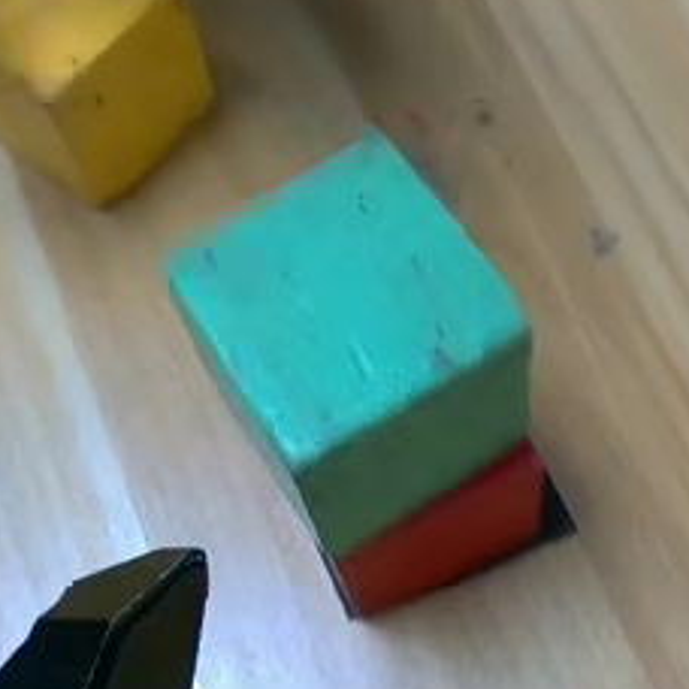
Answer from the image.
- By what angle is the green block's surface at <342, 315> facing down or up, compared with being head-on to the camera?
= 32° up
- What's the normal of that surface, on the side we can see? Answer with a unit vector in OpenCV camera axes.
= [-0.13, -0.51, -0.85]
